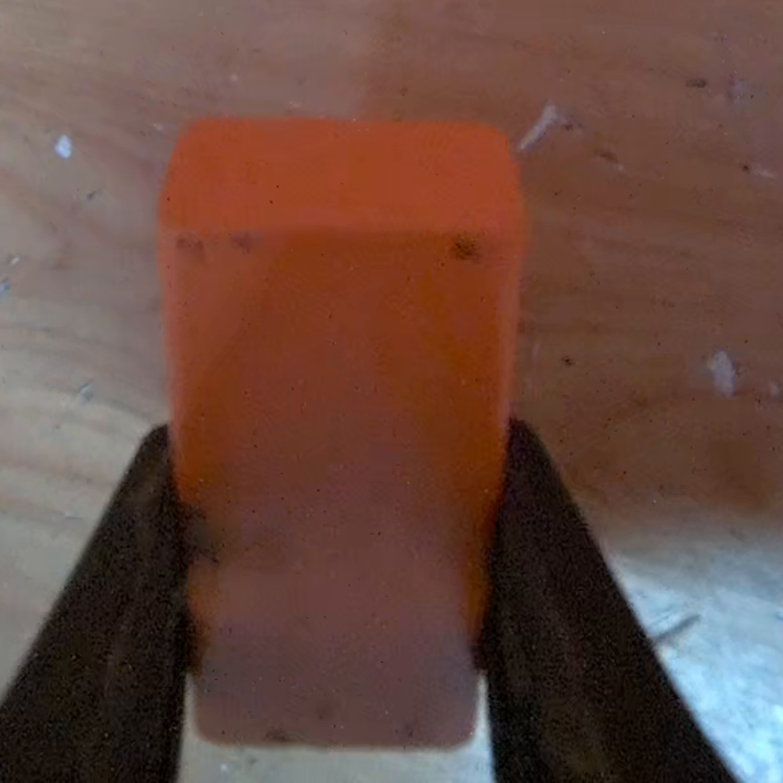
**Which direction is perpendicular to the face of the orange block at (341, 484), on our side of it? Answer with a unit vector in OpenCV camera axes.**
[0.02, 0.63, -0.78]

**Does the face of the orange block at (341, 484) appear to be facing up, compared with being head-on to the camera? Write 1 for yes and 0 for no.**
0

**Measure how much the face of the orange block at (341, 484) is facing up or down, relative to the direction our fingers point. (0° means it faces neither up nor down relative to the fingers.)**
11° up

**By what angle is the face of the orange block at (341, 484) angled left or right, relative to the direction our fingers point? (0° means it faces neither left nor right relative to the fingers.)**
1° left

